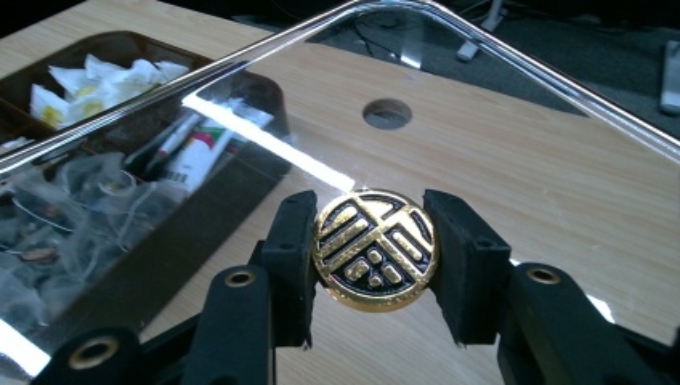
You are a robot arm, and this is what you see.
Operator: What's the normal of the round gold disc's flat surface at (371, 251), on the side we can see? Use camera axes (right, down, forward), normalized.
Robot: (-0.05, -0.55, -0.83)
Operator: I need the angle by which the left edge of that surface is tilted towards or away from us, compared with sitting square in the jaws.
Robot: 4 deg away
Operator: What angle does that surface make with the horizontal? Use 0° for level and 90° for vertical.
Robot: 5 deg
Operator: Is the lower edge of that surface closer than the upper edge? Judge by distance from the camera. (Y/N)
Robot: Y
